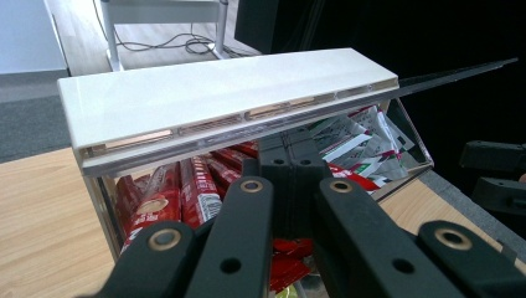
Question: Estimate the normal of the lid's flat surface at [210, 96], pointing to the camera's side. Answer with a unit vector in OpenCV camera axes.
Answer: [0.21, -0.71, -0.67]

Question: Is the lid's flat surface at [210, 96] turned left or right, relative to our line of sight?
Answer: Right.

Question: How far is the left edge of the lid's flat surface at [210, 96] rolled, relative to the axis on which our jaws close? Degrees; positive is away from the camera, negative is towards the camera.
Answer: -12

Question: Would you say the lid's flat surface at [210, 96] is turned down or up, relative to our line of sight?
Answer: Up.

